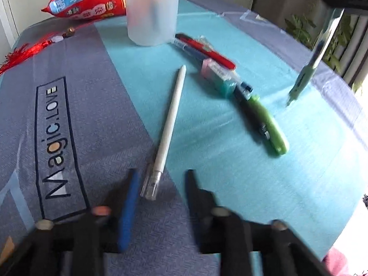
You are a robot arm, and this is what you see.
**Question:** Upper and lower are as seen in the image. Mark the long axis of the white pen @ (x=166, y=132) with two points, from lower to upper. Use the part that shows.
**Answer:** (x=148, y=200) and (x=184, y=65)

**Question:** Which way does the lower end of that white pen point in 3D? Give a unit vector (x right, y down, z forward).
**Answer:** [-0.16, 0.80, -0.58]

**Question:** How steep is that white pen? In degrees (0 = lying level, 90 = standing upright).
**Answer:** 0 deg

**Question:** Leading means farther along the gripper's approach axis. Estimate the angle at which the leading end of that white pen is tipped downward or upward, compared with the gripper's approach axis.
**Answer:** 36 deg up

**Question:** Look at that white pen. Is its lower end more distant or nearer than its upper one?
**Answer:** Nearer

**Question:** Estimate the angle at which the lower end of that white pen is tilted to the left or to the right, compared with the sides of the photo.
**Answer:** 15 deg left

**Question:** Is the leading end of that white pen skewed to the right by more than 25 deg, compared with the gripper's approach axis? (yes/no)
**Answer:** No

